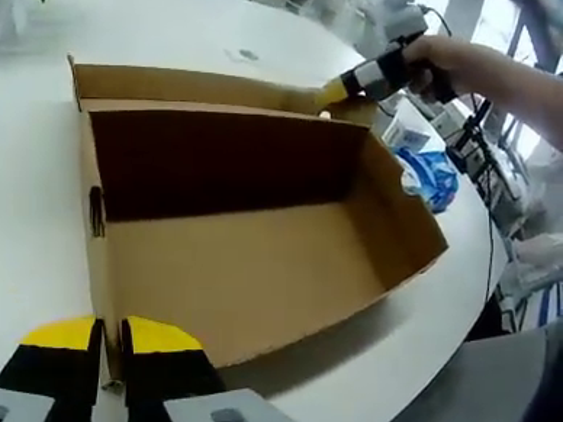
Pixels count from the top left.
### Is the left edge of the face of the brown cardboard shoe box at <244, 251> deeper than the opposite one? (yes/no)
No

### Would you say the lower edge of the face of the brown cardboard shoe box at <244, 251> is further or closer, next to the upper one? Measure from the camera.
Closer

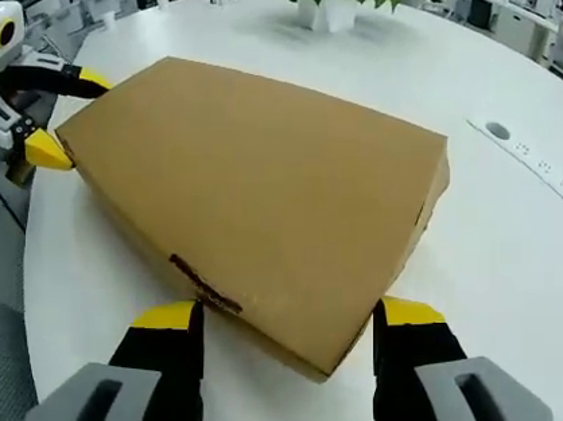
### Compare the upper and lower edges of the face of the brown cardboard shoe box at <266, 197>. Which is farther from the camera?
Upper

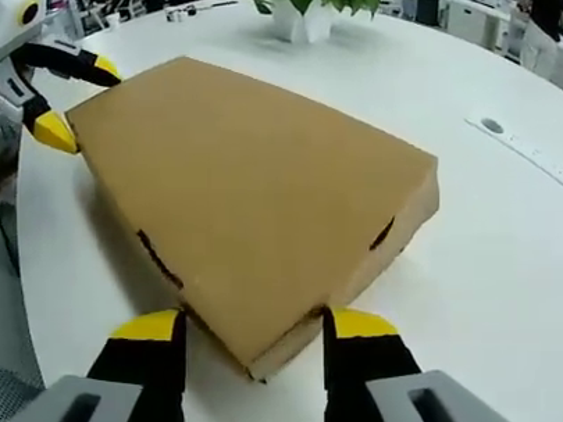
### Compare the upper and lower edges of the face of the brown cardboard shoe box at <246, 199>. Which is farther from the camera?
Upper

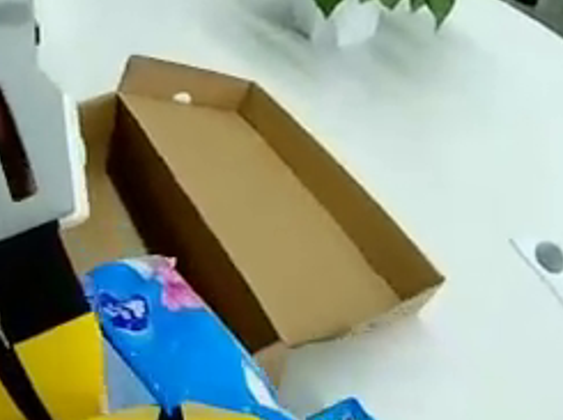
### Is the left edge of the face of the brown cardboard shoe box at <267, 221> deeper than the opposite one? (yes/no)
No

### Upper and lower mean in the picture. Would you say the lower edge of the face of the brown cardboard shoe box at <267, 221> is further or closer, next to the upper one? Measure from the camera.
Closer

